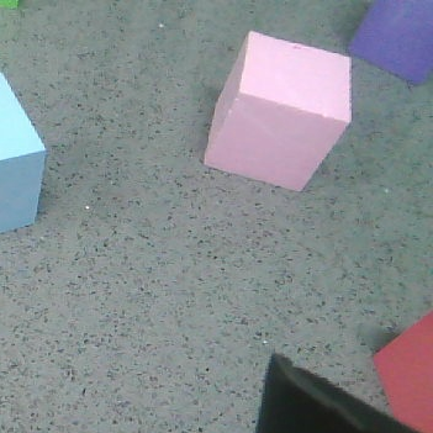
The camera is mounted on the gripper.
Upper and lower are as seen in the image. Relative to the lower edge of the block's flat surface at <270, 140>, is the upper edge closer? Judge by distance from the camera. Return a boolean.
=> true
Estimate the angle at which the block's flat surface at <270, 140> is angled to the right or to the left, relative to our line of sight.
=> to the left by 5 degrees
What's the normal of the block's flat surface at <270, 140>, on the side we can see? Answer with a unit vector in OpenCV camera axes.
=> [-0.13, 0.73, -0.67]
